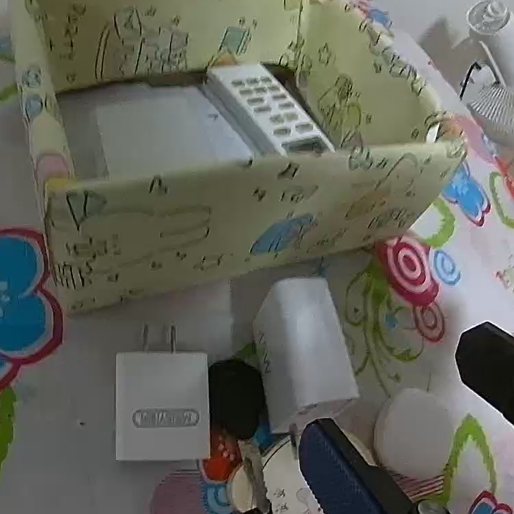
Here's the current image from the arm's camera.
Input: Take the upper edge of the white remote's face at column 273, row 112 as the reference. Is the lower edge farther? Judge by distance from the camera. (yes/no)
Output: No
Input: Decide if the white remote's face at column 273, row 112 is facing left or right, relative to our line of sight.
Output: Right
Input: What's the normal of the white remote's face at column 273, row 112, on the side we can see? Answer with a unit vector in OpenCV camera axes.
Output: x=0.38, y=-0.44, z=-0.81
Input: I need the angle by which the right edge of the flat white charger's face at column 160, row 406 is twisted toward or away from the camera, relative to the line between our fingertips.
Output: 0 degrees
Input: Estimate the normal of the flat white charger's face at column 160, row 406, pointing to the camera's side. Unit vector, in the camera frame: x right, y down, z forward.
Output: x=0.30, y=-0.45, z=-0.84
